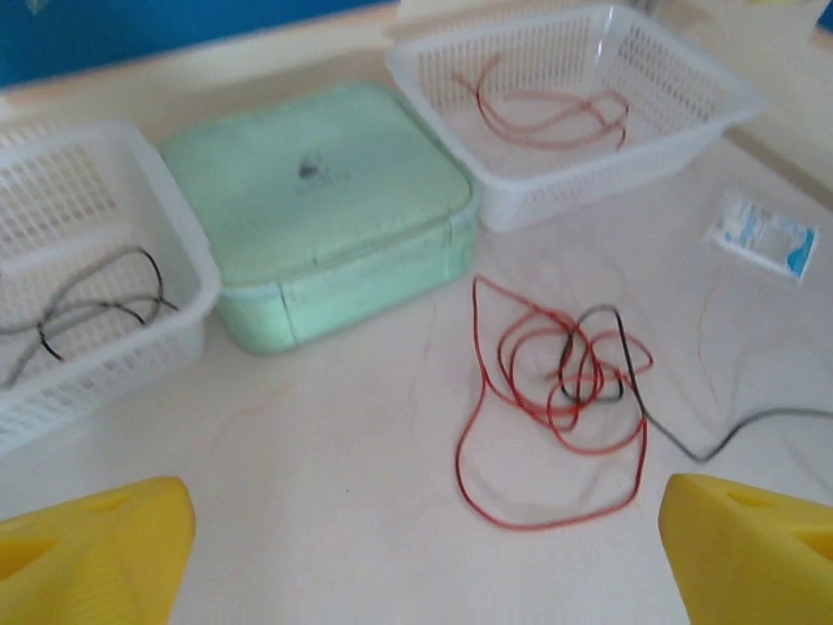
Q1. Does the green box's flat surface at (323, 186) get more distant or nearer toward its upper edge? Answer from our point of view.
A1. more distant

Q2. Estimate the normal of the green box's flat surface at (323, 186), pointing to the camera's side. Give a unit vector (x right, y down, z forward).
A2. [0.03, -0.59, -0.81]

